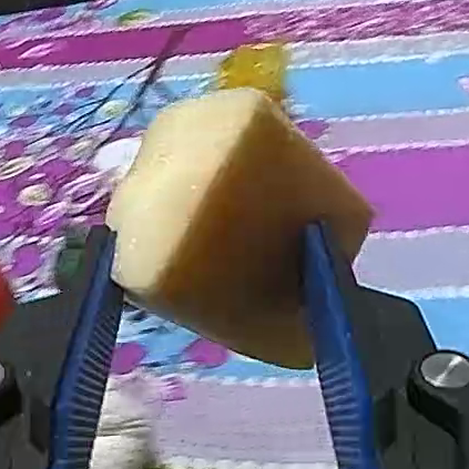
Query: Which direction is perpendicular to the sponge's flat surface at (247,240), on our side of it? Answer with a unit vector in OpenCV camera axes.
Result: [0.56, 0.24, -0.79]
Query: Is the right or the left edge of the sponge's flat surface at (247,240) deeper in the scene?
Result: Right.
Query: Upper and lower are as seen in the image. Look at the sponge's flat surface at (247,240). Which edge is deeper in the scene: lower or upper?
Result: Lower.
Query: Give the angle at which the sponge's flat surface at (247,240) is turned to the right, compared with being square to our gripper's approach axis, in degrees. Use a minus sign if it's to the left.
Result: 33
